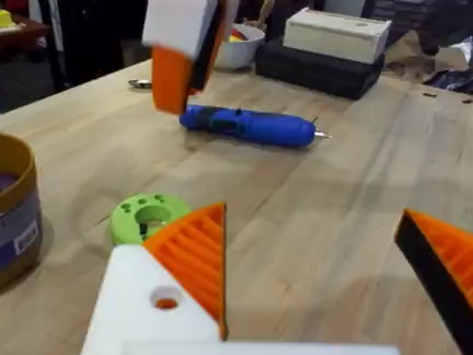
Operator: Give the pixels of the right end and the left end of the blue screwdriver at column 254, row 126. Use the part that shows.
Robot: column 329, row 138 and column 180, row 114
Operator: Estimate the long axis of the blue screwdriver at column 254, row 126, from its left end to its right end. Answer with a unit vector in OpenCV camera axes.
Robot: x=0.97, y=0.18, z=-0.17
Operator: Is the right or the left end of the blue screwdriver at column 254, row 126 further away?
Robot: the left end
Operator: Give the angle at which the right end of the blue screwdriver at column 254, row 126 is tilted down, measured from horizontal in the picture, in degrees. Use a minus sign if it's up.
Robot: 9
